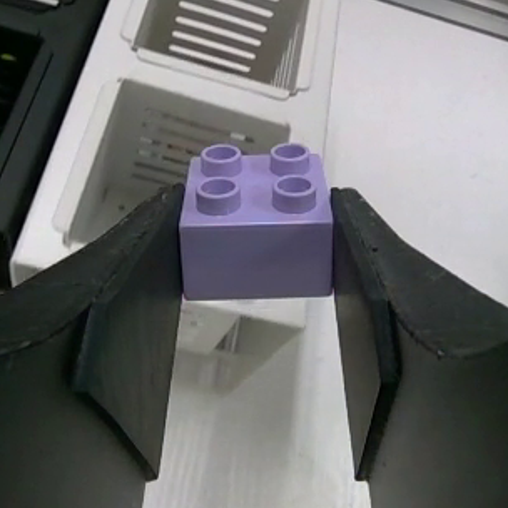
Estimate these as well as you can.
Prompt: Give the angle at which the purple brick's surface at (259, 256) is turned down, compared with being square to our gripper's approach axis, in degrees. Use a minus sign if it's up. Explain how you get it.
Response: Normal (right, down, forward): [0.03, 0.67, -0.74]
Fingers: [0.02, -0.88, 0.47]
Result: -19

